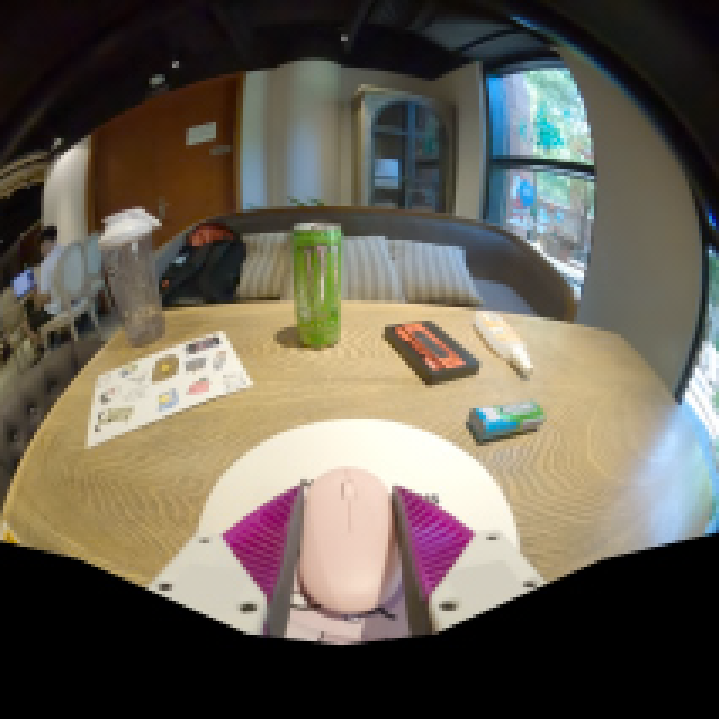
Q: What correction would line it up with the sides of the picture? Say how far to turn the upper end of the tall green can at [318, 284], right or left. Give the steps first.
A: Ends: upper [317, 223]; lower [319, 346]
Result: turn it 1 degree right
